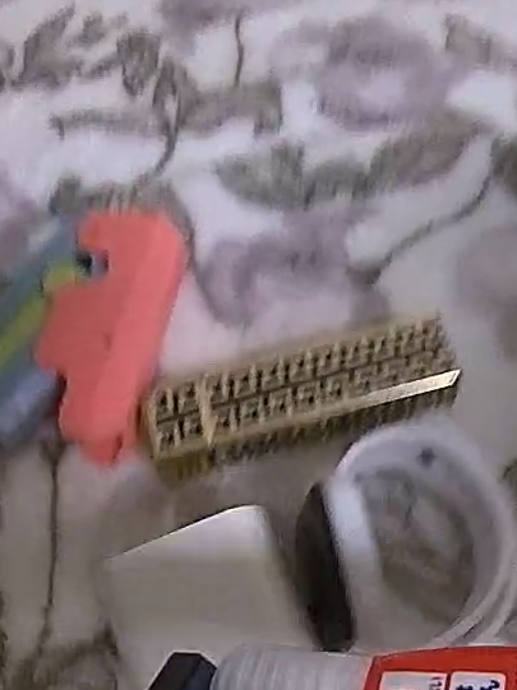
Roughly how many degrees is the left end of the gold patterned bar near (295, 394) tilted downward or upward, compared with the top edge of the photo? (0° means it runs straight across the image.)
17 deg downward
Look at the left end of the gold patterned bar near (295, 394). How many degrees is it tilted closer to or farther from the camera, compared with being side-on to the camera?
3 deg closer to the camera
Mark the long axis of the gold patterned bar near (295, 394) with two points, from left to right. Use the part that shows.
(139, 444) and (454, 348)
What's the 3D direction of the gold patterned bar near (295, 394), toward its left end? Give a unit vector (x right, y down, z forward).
x=-0.96, y=0.28, z=-0.02
